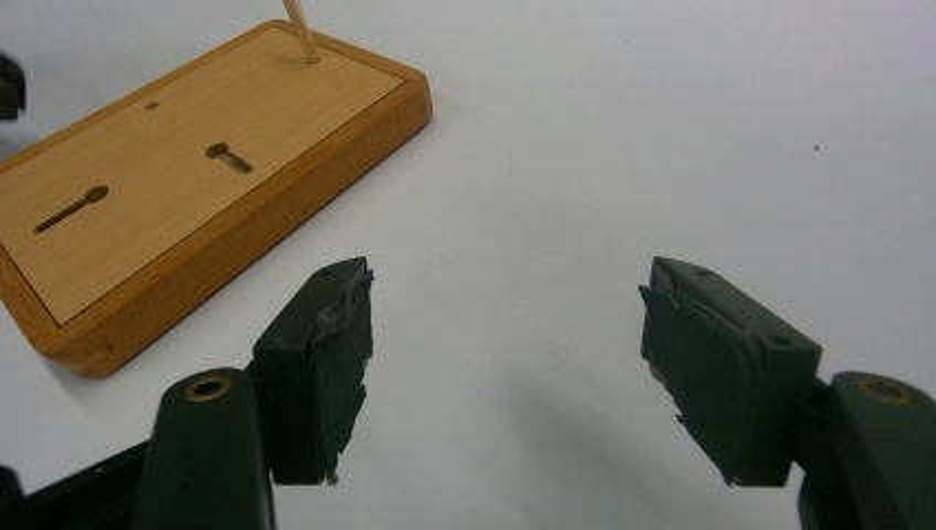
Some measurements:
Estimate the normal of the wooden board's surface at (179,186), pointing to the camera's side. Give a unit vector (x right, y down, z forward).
x=-0.08, y=-0.59, z=-0.80
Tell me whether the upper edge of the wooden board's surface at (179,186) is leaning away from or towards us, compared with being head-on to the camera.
away from us
